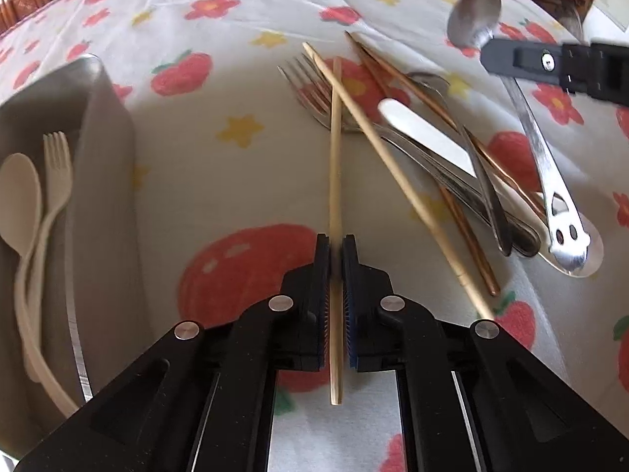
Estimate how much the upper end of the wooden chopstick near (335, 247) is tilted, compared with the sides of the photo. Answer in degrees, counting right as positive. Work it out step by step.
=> Ends: upper (334, 87); lower (336, 405)
Result: 0
